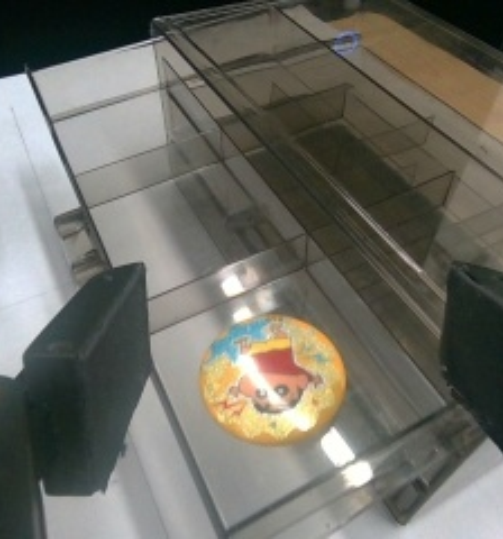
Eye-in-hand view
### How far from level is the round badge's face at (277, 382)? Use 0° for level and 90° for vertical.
3°.

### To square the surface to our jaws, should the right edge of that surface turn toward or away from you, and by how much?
Turn it away from me by 1°.

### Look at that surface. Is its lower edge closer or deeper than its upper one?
Closer.

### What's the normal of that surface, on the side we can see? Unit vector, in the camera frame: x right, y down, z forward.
x=-0.01, y=-0.61, z=-0.79

